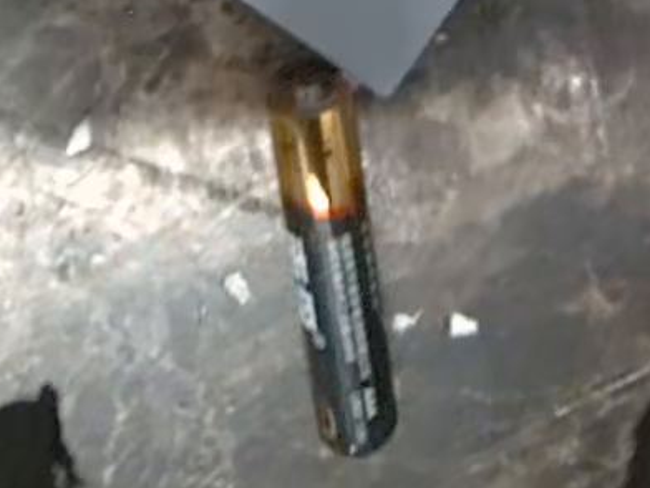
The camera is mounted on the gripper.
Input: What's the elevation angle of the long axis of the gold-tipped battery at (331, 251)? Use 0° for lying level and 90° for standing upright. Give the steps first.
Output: Ends: upper (305, 67); lower (361, 455)
Axis, lower to upper (right, down, forward): [-0.14, -0.86, -0.50]
Up: [0.10, 0.52, -0.85]
Result: 2 degrees.
